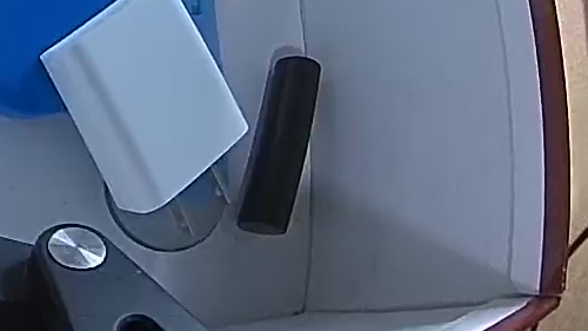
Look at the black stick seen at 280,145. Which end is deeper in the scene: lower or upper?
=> Upper
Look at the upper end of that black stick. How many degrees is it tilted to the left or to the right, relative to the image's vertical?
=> 14° right
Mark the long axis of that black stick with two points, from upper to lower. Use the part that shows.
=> 299,54 and 255,234
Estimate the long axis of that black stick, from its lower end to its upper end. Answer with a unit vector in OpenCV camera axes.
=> (0.19, -0.93, 0.32)
